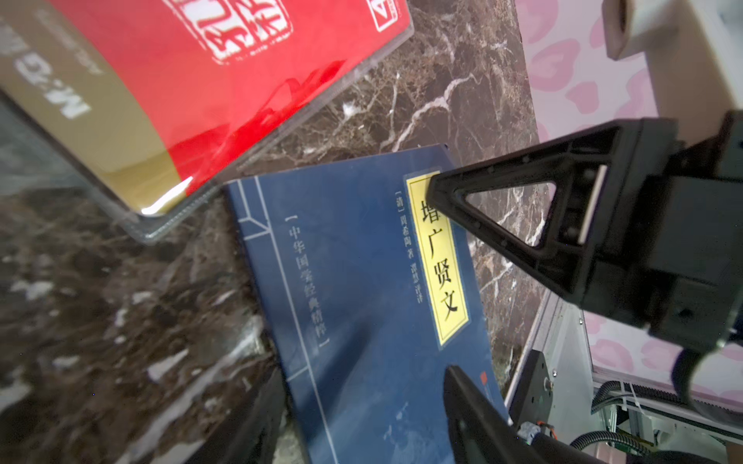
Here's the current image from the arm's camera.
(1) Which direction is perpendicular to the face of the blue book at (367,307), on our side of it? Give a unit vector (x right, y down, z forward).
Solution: x=0.65, y=-0.05, z=-0.76
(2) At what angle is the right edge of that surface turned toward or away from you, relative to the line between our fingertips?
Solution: away by 38°
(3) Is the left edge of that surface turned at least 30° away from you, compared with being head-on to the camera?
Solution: no
